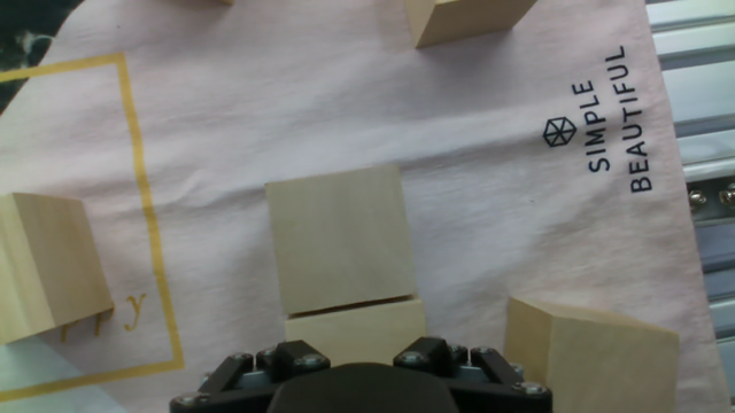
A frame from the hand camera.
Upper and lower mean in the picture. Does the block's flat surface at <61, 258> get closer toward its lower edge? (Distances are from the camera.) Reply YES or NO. YES
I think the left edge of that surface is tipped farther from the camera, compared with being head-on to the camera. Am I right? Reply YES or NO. NO
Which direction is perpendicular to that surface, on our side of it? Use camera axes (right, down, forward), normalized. (0.95, -0.31, 0.05)
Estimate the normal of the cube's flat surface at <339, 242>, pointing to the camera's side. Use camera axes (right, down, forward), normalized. (0.06, -0.04, -1.00)
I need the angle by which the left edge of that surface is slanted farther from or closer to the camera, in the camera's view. 0°.
